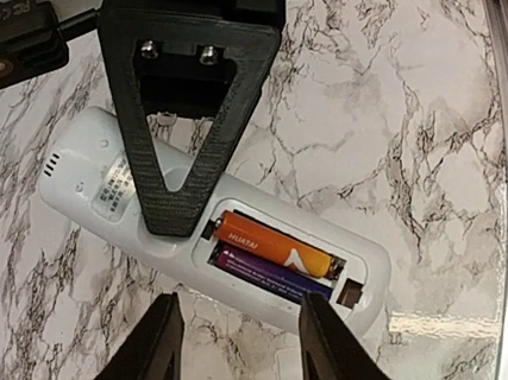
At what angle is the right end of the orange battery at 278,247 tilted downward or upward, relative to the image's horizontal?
23 deg downward
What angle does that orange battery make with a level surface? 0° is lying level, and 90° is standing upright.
30 deg
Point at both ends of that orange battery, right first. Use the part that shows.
339,272 and 217,221
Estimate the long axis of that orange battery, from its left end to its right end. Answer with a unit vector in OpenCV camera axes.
[0.91, 0.41, 0.06]
